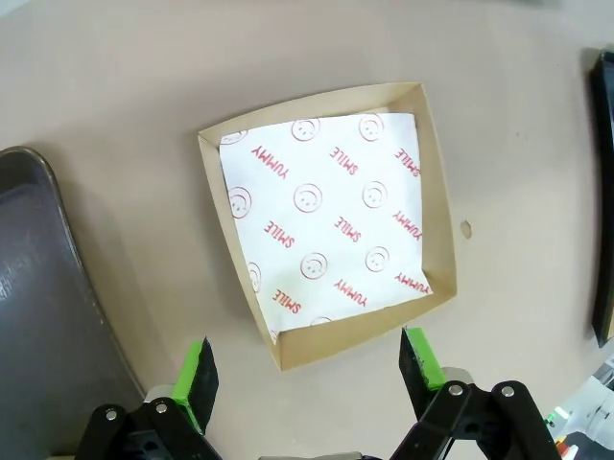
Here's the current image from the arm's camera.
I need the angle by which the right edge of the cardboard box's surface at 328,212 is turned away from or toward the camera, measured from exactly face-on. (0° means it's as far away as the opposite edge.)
19° away from the camera
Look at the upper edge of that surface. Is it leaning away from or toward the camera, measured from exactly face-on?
toward the camera
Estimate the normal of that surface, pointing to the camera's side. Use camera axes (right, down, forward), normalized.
(0.27, 0.22, -0.94)
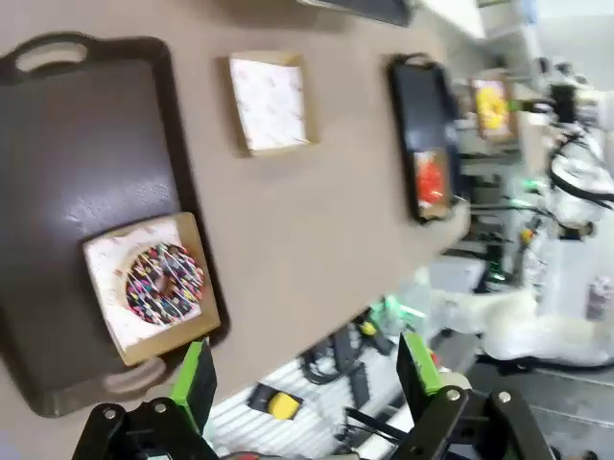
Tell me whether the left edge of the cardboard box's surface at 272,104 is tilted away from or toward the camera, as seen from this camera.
toward the camera
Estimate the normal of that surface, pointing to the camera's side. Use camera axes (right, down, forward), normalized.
(0.68, 0.06, -0.73)
